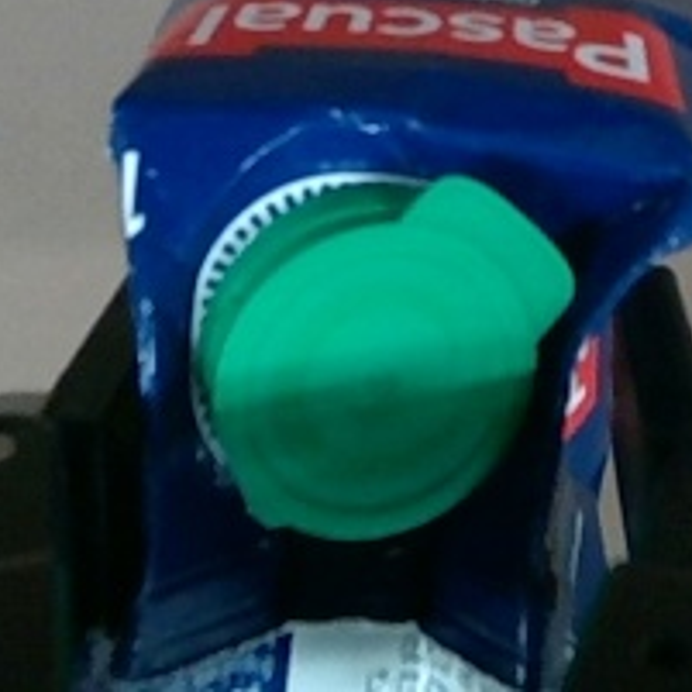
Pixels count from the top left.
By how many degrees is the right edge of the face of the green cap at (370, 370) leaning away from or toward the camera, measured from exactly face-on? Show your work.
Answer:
Normal (right, down, forward): (-0.02, 0.37, -0.93)
Result: 0 deg
